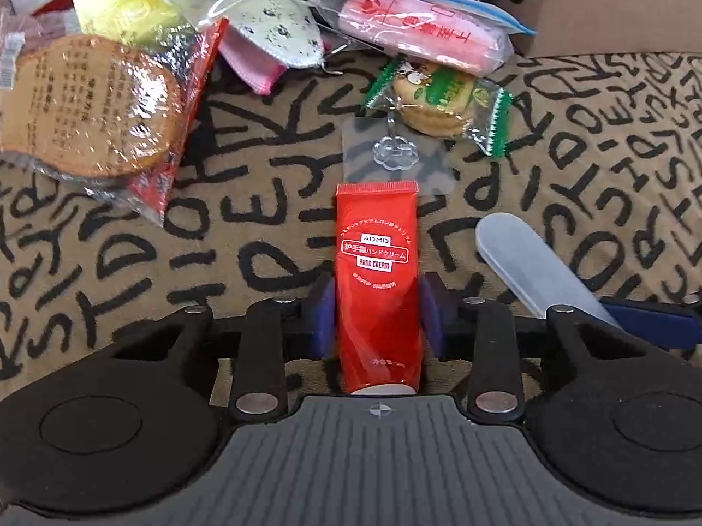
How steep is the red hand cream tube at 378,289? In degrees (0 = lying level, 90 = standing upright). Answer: 4°
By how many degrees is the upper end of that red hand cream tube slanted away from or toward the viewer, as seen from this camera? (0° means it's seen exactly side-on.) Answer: Away by 20°
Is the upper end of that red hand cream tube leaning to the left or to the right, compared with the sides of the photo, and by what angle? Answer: Left by 3°
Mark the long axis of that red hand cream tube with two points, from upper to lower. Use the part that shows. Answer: 373,182 and 383,396
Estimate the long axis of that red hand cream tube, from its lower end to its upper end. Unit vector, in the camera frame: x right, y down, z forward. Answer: x=-0.01, y=-0.92, z=0.38
